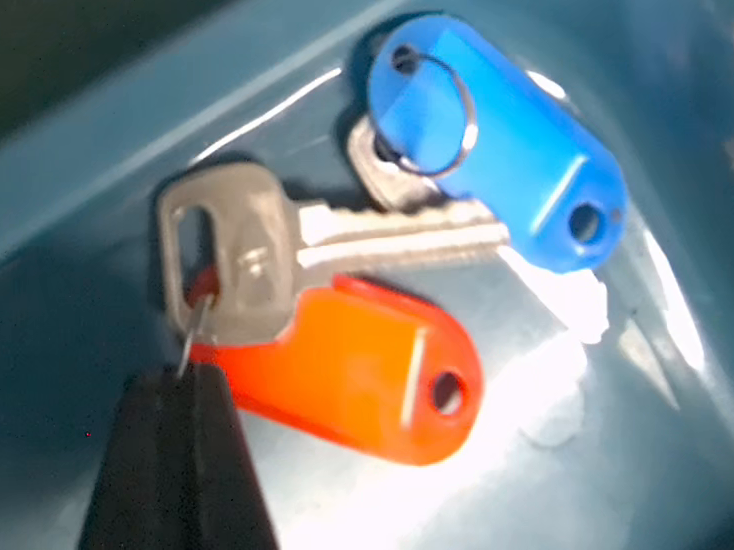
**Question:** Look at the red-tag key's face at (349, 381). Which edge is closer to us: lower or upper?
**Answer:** The upper edge

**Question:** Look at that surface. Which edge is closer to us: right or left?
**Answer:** The left edge

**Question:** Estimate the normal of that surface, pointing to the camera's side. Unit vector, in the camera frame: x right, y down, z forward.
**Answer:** (0.29, 0.32, -0.90)

